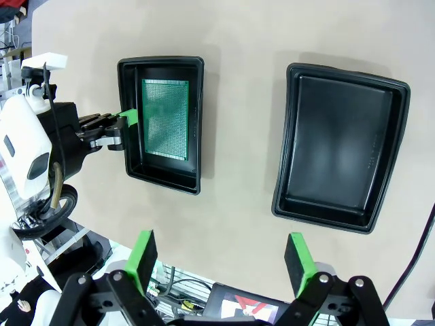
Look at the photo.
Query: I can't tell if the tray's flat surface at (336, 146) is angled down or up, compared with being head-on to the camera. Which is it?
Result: down
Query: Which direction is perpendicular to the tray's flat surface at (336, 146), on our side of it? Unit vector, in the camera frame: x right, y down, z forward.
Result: [-0.39, 0.36, -0.85]
